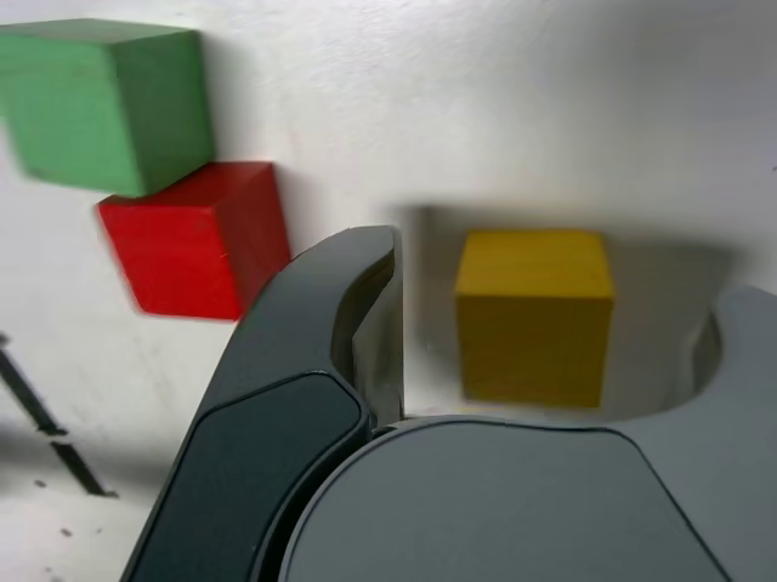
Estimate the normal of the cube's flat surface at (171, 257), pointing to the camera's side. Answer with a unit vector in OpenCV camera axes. (-0.21, 0.53, -0.82)
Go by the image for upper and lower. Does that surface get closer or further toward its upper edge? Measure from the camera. Closer.
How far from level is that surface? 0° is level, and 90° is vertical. 1°.
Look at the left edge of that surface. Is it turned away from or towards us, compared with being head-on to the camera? Away.
